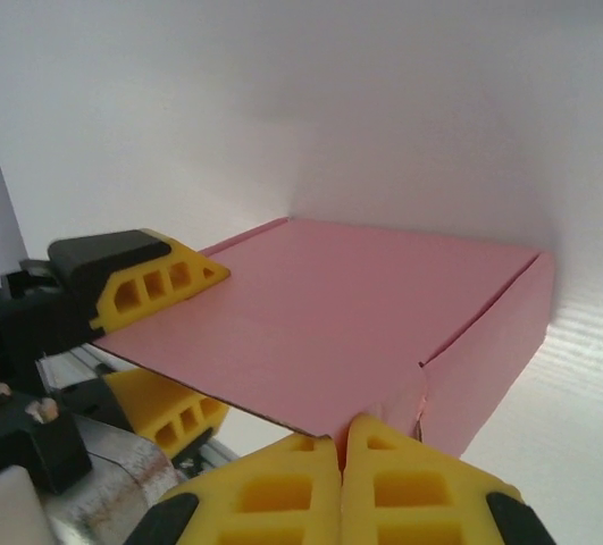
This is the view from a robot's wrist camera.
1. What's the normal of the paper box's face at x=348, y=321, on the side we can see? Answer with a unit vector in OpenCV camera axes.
(-0.12, -0.93, -0.35)
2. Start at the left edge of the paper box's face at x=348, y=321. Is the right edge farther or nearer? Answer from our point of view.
nearer
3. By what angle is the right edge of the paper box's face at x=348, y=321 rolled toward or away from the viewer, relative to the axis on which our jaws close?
5° toward the viewer
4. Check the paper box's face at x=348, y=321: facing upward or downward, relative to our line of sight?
upward
